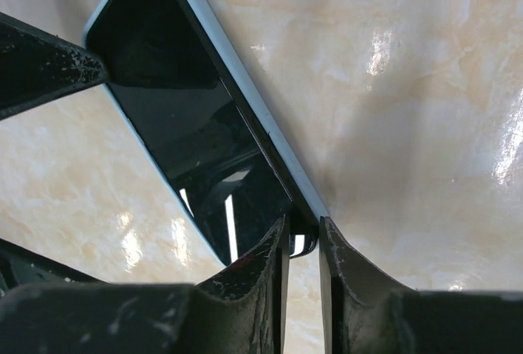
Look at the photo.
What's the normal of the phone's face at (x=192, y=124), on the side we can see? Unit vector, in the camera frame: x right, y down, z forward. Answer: (-0.45, 0.39, -0.80)
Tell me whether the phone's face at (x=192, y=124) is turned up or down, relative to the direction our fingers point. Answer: Up
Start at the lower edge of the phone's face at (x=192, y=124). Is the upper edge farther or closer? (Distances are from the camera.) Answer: Closer
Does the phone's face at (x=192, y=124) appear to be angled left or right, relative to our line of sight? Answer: Left
